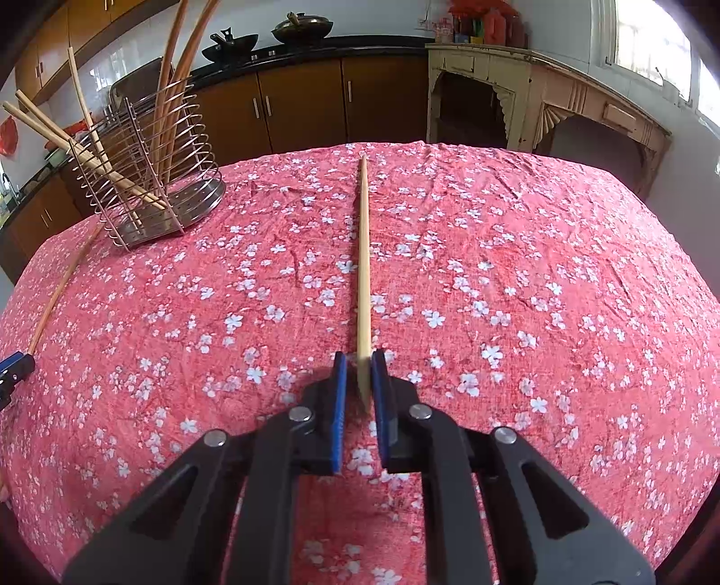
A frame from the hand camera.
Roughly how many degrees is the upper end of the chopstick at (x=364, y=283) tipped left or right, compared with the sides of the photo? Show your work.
Ends: upper (x=364, y=155); lower (x=363, y=411)
Result: 0 degrees.

